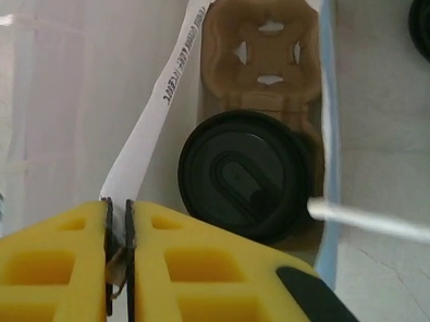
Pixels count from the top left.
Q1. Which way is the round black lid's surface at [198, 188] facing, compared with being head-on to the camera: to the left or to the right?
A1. to the left

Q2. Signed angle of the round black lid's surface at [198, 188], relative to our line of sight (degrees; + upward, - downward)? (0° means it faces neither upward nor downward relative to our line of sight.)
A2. -4

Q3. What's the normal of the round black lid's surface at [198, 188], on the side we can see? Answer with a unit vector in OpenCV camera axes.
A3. x=-0.30, y=0.01, z=-0.95

